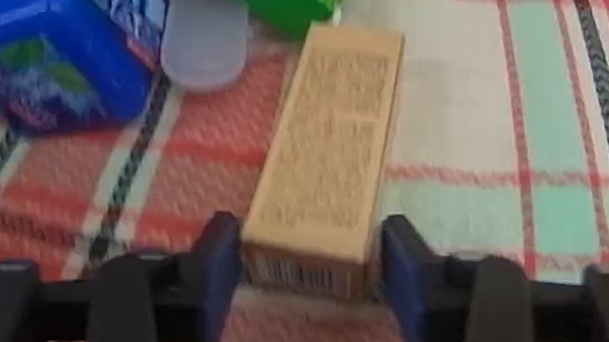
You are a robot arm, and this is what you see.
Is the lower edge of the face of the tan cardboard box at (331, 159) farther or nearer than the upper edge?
Nearer.

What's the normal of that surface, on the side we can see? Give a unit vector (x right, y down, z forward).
x=-0.09, y=-0.56, z=-0.82

